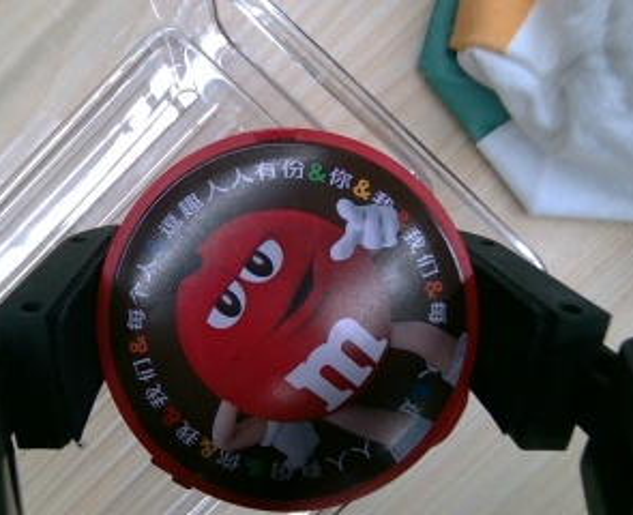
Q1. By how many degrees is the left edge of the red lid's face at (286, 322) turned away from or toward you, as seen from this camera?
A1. 4° toward

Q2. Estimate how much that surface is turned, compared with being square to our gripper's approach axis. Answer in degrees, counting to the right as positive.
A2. -1

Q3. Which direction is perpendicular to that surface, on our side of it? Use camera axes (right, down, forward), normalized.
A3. (0.13, 0.05, -0.99)

